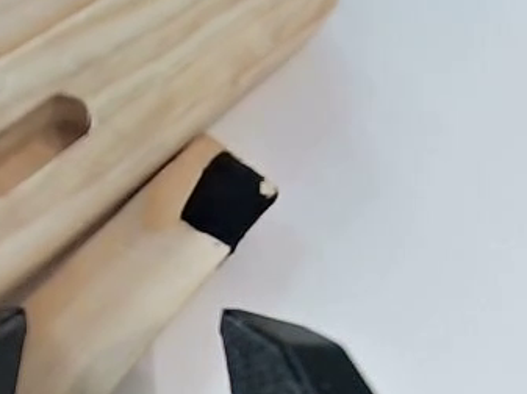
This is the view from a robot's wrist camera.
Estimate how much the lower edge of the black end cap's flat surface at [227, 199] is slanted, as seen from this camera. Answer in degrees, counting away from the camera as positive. -24
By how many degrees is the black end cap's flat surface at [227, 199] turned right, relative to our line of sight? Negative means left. 20
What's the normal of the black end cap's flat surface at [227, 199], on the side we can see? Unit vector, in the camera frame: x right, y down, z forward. (0.38, -0.38, -0.84)
